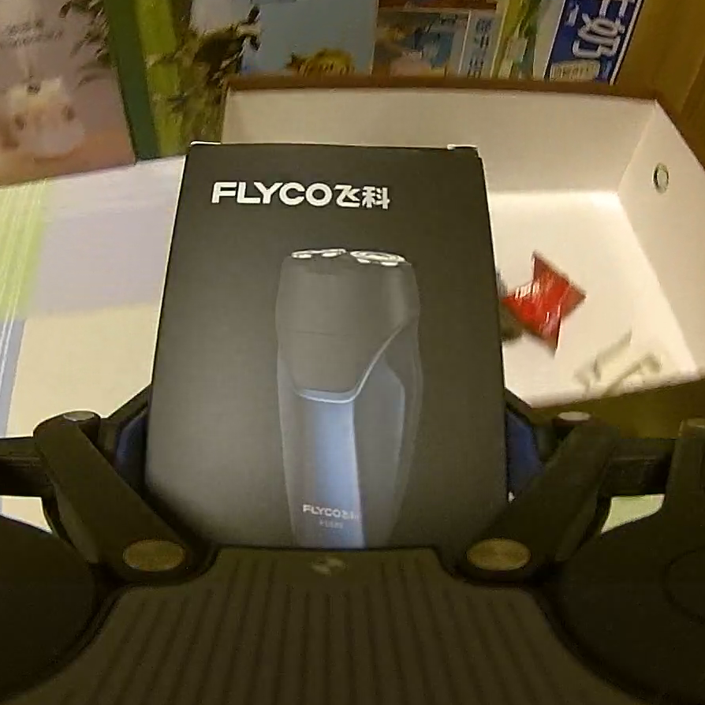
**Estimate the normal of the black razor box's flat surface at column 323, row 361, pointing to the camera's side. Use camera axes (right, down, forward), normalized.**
x=0.05, y=-0.30, z=-0.95

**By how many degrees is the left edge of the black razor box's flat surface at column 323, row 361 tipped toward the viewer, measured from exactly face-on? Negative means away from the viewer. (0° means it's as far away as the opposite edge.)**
1

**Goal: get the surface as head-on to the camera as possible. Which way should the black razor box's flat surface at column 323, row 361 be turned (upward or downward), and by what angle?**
Turn it 17 degrees downward.

